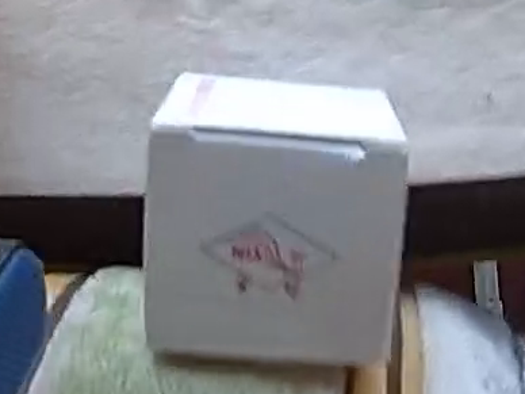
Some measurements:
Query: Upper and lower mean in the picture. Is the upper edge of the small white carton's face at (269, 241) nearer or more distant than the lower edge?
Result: nearer
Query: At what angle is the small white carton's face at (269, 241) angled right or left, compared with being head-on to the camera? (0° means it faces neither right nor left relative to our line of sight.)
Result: 4 degrees left
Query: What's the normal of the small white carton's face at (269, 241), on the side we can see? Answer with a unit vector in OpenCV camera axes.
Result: x=-0.08, y=0.32, z=-0.95
